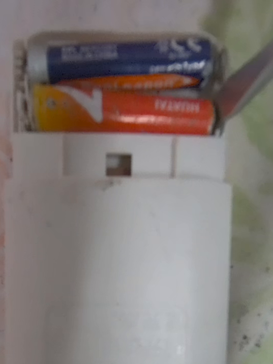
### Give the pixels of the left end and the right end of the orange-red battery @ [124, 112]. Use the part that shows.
[31, 107] and [216, 118]

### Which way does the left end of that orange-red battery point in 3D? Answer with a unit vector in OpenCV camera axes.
(-1.00, -0.05, -0.07)

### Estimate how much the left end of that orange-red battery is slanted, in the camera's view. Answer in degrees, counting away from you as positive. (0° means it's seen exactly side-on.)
-1

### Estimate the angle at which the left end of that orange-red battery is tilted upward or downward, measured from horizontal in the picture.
Upward by 3 degrees

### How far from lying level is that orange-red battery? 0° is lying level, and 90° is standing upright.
21 degrees

